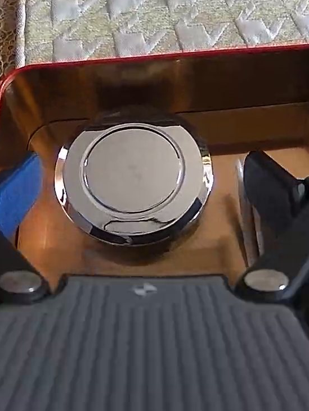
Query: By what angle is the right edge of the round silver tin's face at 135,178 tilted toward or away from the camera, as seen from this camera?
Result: Toward by 6°
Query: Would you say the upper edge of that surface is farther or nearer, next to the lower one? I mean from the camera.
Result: Farther
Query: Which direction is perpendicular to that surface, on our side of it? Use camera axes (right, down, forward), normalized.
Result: [-0.05, -0.32, -0.94]
